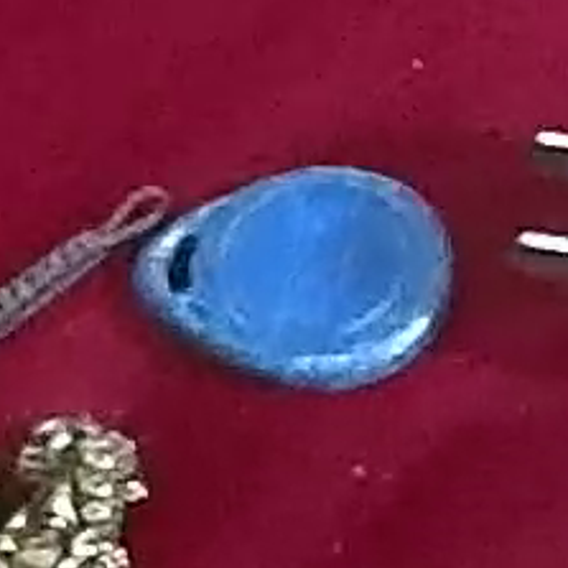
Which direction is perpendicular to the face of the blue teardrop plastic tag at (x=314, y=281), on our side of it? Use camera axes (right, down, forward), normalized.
(-0.11, -0.54, -0.83)
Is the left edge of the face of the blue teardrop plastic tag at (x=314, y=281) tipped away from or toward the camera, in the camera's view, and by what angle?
6° away from the camera
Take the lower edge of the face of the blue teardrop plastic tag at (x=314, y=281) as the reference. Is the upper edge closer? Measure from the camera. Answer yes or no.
No
